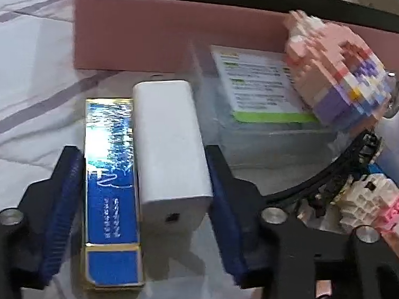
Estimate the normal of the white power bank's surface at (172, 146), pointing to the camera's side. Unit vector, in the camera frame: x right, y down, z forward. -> [0.11, -0.52, -0.85]
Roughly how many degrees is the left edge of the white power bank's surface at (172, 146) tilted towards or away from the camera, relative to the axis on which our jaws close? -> 3 degrees away from the camera
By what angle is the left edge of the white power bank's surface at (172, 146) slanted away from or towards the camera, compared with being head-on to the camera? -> 3 degrees towards the camera
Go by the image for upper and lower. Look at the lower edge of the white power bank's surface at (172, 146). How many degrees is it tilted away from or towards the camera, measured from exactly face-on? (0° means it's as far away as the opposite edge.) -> 32 degrees towards the camera
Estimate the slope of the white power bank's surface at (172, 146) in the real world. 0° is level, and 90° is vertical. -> 11 degrees
